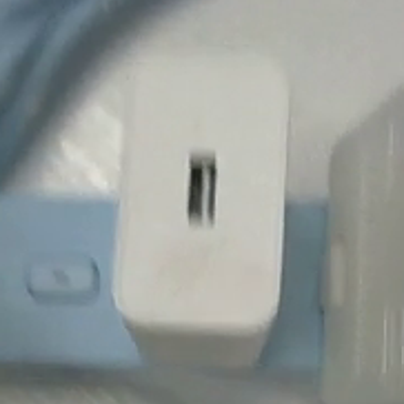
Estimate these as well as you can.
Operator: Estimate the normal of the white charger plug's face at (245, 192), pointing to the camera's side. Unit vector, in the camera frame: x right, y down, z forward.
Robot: x=-0.03, y=-0.24, z=-0.97
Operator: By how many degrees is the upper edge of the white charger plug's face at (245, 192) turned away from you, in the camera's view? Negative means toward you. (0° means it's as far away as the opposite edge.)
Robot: 14
